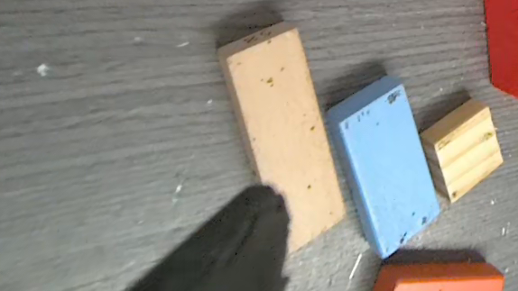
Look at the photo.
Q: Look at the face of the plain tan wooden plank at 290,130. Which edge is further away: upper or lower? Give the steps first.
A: Normal (right, down, forward): x=0.28, y=0.32, z=-0.90
Result: Lower
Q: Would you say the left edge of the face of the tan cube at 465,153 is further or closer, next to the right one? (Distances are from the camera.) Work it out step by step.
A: Normal (right, down, forward): x=0.27, y=0.29, z=-0.92
Result: Closer
